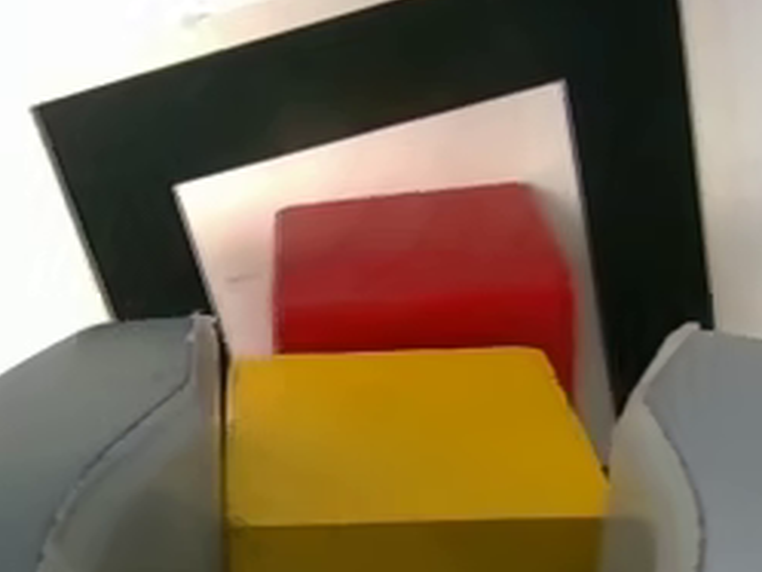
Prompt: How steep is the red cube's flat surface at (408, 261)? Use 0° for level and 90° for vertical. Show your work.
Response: Normal (right, down, forward): x=-0.07, y=-0.92, z=-0.39
Up: x=0.04, y=0.41, z=-0.91
Result: 89°

